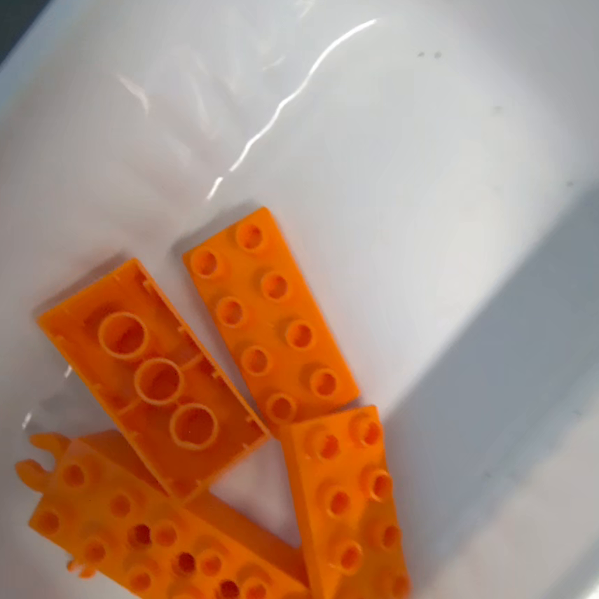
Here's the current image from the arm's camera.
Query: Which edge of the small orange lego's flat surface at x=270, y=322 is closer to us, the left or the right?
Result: right
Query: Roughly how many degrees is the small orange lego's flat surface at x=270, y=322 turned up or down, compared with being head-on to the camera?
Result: up by 6°
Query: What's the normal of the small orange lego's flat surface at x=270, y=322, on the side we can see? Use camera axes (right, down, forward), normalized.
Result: [-0.17, -0.14, -0.98]
